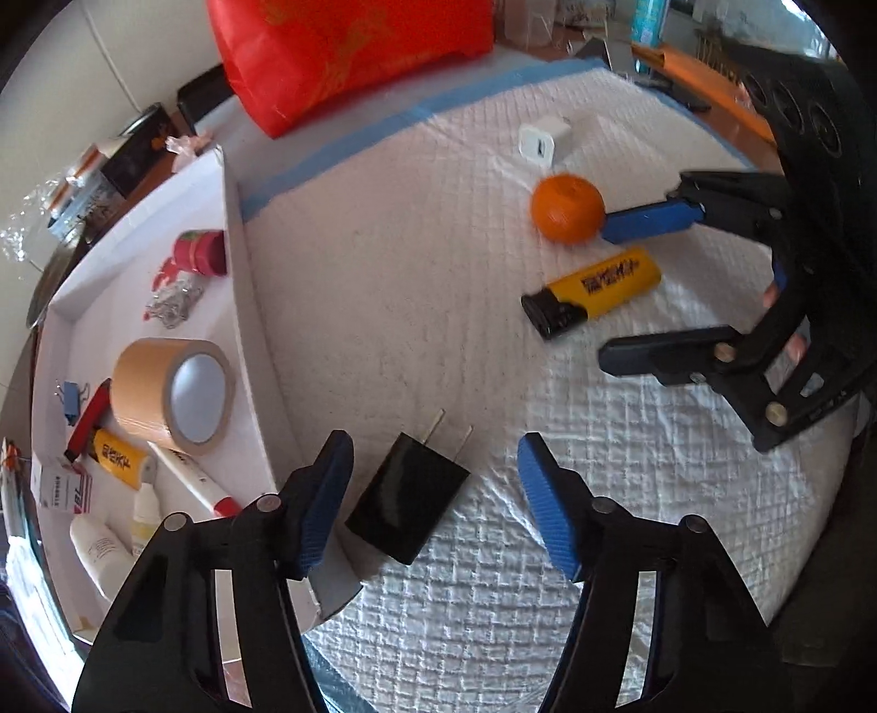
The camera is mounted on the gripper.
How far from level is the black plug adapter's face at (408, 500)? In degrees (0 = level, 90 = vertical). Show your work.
Normal (right, down, forward): [-0.07, -0.36, -0.93]
Up: [-0.07, -0.36, -0.93]
Result: 0°
